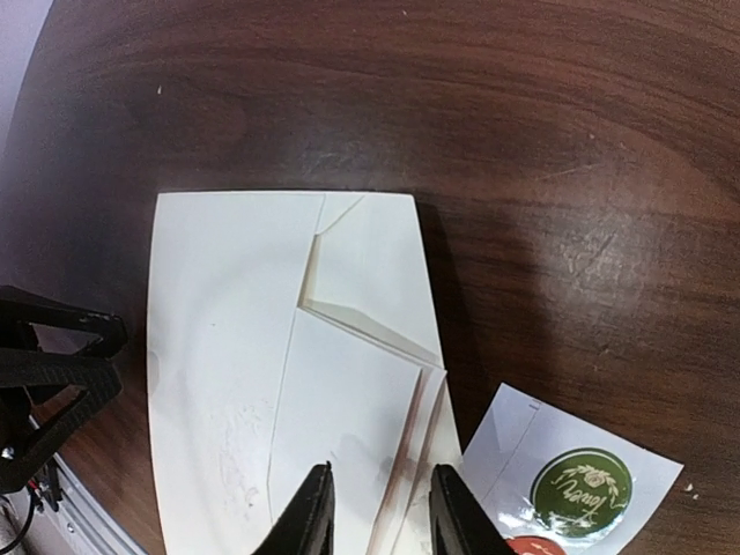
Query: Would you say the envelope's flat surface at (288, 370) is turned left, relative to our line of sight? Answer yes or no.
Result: Yes.
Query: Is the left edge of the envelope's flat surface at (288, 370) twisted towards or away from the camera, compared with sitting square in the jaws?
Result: Away from the camera.
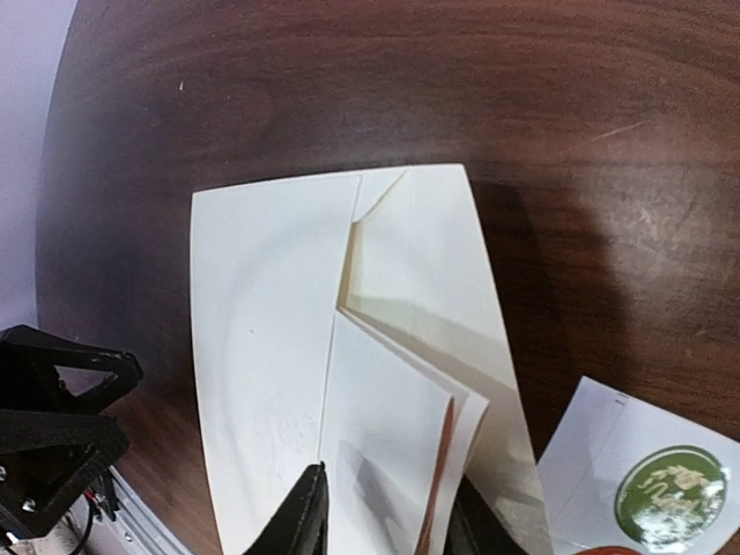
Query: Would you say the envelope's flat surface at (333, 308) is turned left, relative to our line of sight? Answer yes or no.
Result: Yes.
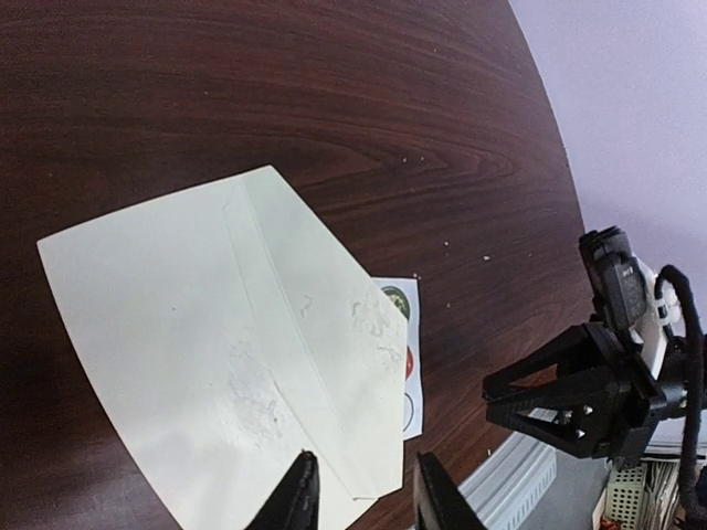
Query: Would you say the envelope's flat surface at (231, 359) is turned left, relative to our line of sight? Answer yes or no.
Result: No.
